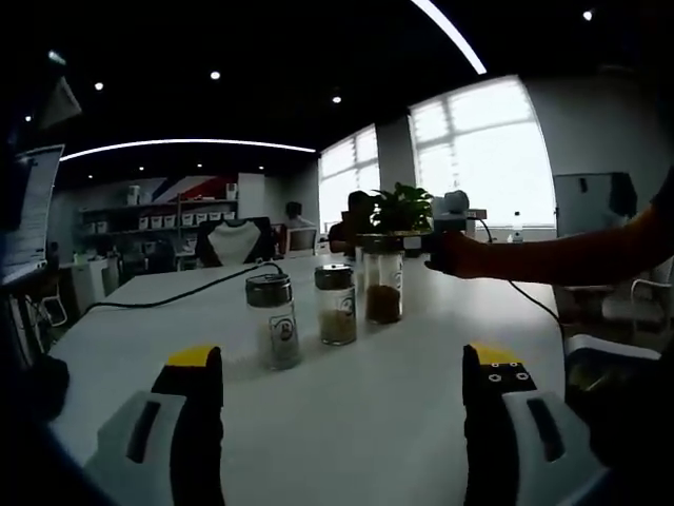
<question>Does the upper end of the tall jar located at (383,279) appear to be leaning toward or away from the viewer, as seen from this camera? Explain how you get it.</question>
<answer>Ends: upper (382,235); lower (384,323)
Axis, lower to upper (right, down, forward): x=-0.05, y=-1.00, z=-0.08
Result: toward</answer>
